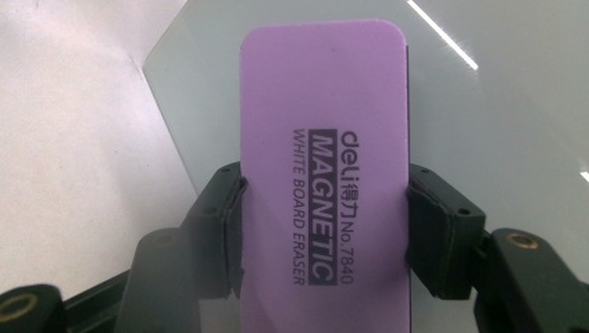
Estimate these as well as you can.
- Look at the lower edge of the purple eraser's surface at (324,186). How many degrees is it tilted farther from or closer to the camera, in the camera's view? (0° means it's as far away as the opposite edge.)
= farther from the camera by 4 degrees
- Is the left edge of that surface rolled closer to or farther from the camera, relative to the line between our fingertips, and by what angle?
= farther from the camera by 8 degrees
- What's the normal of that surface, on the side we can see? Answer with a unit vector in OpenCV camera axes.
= x=-0.13, y=0.01, z=-0.99
